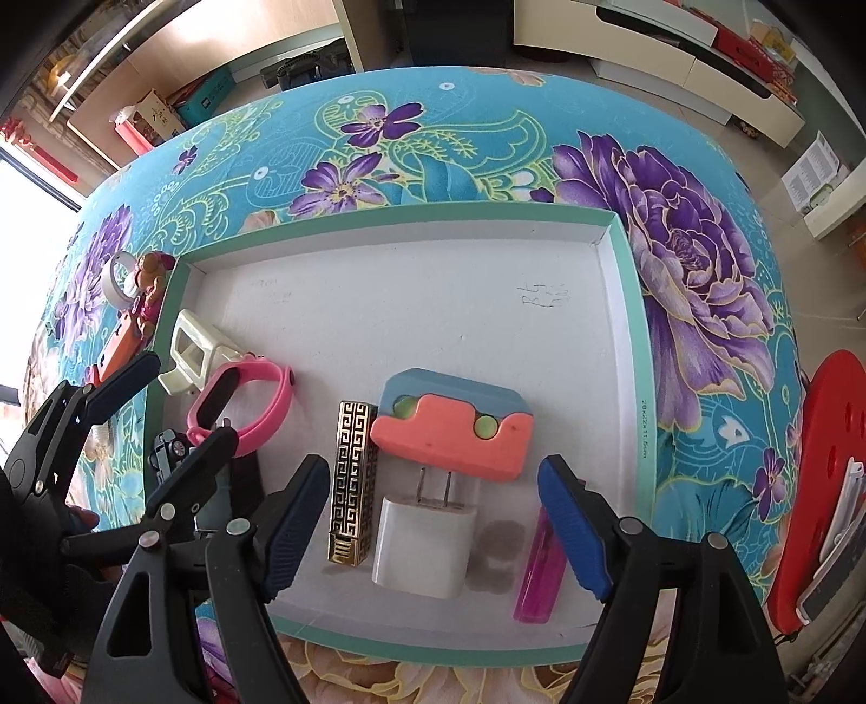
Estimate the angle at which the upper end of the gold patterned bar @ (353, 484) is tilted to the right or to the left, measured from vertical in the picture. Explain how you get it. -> Ends: upper (358, 401); lower (352, 566)
Result: Right by 2 degrees.
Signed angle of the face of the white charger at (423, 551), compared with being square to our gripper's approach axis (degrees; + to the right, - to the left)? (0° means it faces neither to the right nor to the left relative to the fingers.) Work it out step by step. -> Normal (right, down, forward): [-0.11, -0.25, -0.96]
Fingers: [-0.01, -0.20, 0.98]
Result: -8
